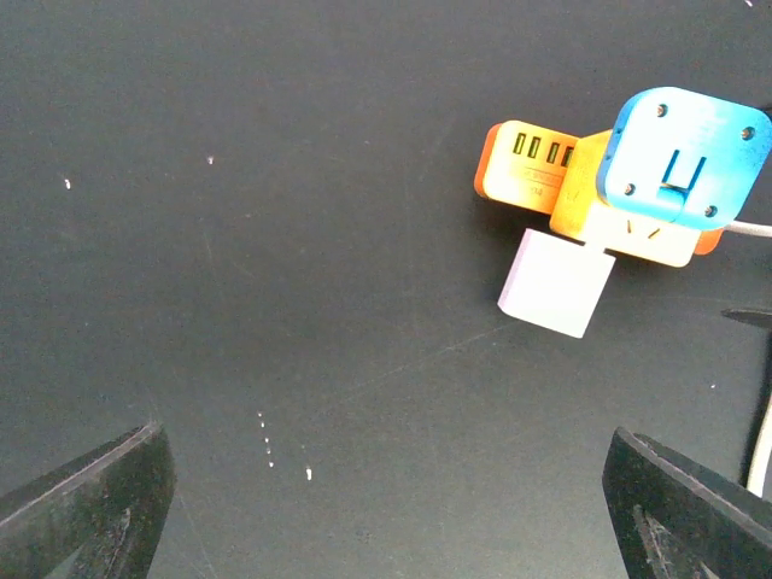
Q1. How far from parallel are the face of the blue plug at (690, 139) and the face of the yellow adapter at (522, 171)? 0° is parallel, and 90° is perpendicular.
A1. 7°

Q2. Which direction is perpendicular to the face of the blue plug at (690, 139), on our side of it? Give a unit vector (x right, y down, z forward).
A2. [-0.07, 0.31, -0.95]

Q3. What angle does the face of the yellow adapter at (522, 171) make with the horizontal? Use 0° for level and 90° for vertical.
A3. 35°

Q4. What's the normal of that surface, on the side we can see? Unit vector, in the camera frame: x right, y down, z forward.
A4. [-0.09, 0.19, -0.98]

